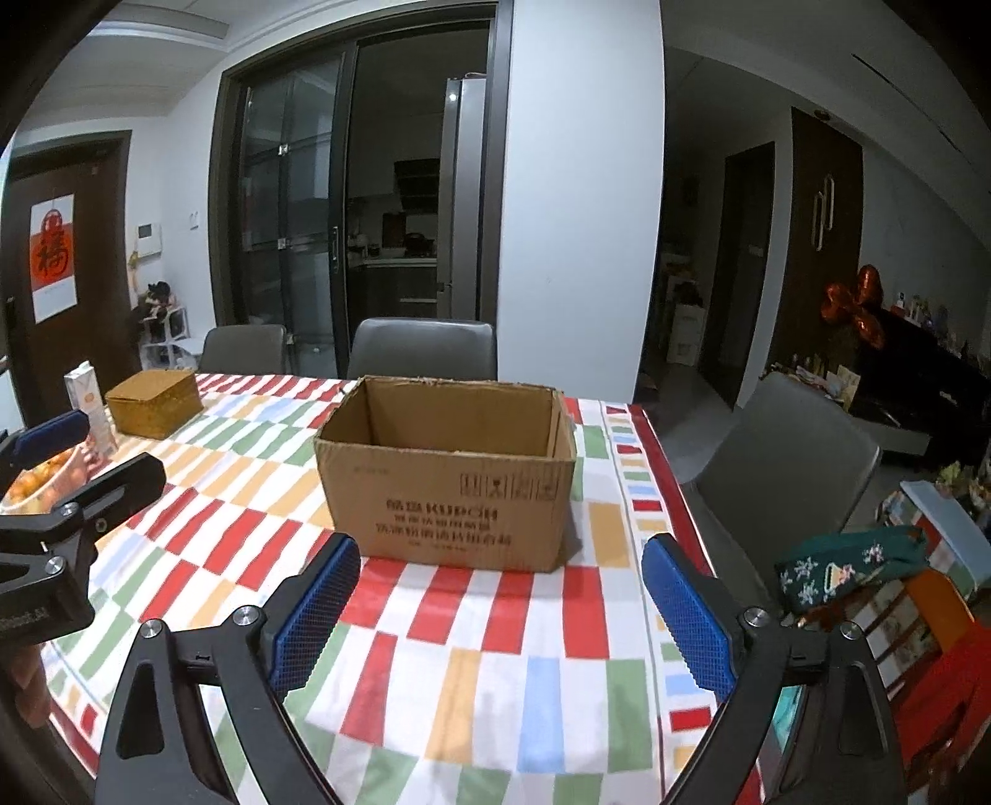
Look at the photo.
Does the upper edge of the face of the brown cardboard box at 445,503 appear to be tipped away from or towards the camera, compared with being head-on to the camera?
towards the camera

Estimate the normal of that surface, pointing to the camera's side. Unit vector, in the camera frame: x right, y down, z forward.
[-0.07, 0.45, -0.89]

